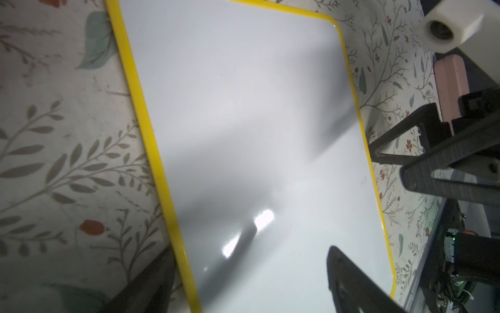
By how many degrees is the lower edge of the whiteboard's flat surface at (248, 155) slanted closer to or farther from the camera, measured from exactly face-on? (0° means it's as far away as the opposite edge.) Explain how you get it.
Normal (right, down, forward): x=0.49, y=-0.08, z=-0.87
Result: 5 deg closer
